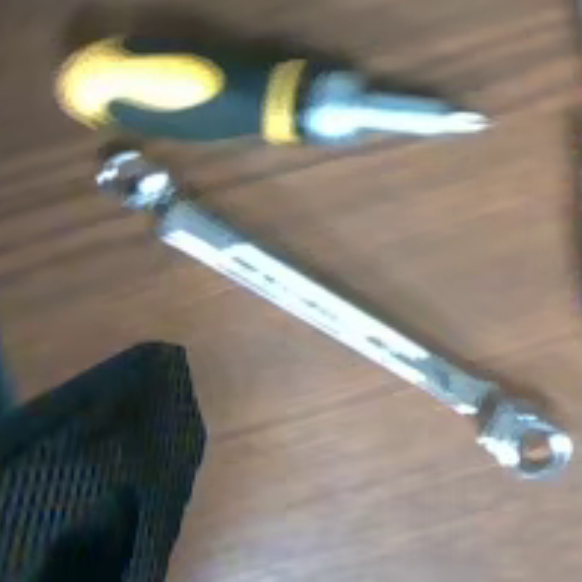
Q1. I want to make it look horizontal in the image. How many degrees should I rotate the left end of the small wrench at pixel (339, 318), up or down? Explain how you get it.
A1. Ends: left (96, 168); right (569, 458)
Result: turn it 31 degrees down

